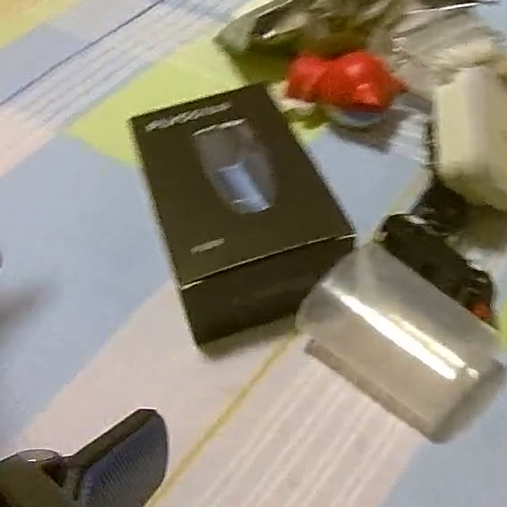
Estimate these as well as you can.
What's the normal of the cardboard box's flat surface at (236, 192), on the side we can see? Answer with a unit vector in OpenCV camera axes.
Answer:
[-0.11, -0.67, -0.74]
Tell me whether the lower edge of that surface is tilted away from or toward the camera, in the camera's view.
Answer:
toward the camera
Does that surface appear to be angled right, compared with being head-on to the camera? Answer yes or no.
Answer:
no
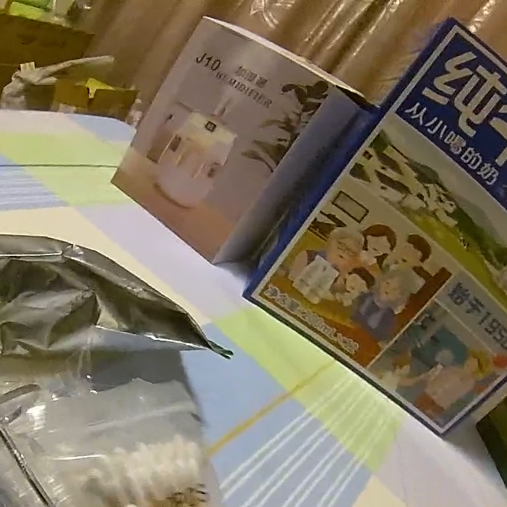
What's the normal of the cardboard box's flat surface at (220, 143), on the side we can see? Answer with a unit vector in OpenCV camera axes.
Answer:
[-0.43, 0.06, -0.90]
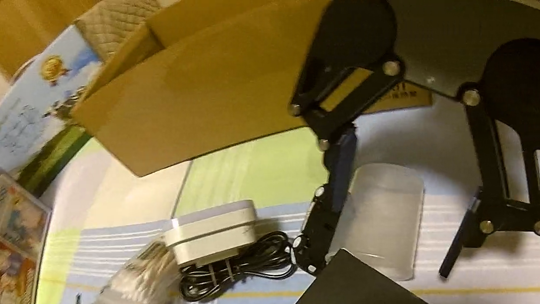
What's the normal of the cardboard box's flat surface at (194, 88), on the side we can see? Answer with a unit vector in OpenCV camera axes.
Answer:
[-0.08, 0.74, -0.66]
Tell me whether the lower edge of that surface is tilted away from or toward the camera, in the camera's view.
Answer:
away from the camera
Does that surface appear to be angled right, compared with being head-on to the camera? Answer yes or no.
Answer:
no
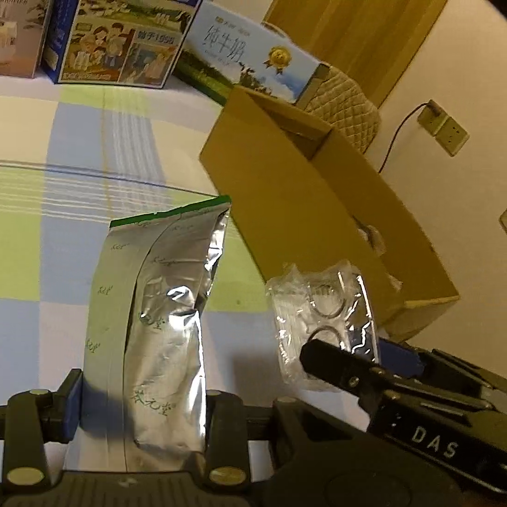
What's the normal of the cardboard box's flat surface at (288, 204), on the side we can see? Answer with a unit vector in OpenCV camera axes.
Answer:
[-0.76, -0.02, -0.64]
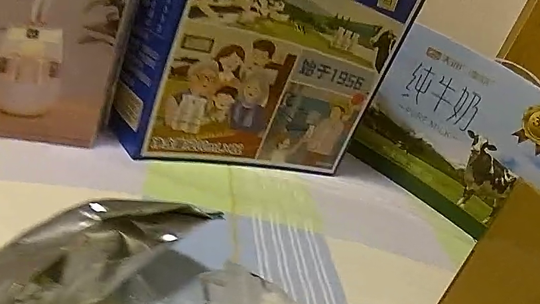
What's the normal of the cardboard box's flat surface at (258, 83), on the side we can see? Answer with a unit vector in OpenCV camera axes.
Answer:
[0.48, 0.44, -0.76]
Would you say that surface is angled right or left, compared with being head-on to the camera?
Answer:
right
